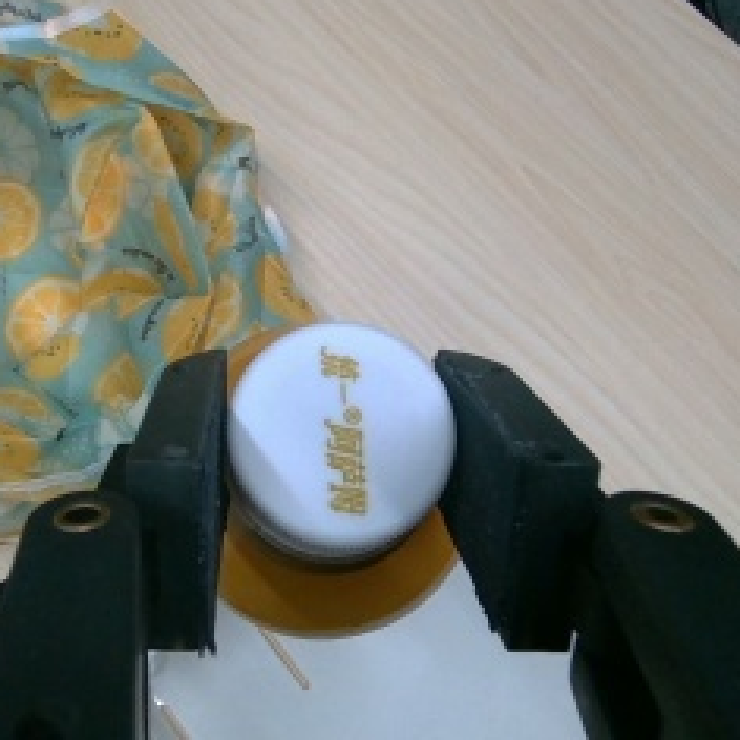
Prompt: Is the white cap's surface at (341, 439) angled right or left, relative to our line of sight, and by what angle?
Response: 8° right

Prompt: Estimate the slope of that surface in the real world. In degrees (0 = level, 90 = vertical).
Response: 4°

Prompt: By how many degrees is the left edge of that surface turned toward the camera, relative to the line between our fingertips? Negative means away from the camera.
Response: 2

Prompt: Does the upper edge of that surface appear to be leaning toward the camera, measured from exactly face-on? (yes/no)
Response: no

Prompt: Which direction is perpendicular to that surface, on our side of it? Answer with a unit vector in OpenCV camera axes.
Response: x=0.17, y=-0.34, z=-0.93

